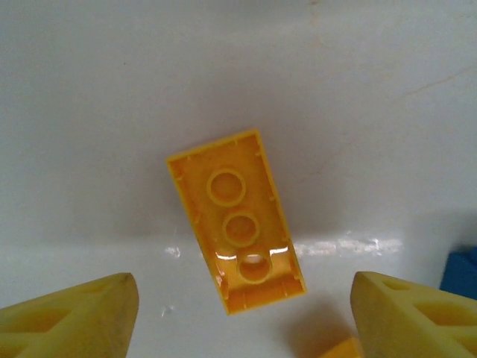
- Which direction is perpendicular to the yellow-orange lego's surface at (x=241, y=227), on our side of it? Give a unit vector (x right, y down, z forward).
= (-0.01, 0.30, -0.95)
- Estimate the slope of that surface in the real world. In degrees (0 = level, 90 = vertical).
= 3°
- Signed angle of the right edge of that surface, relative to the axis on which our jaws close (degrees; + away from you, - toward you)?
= 0
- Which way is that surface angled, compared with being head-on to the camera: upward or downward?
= Down
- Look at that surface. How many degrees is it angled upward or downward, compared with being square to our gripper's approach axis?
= 8° up
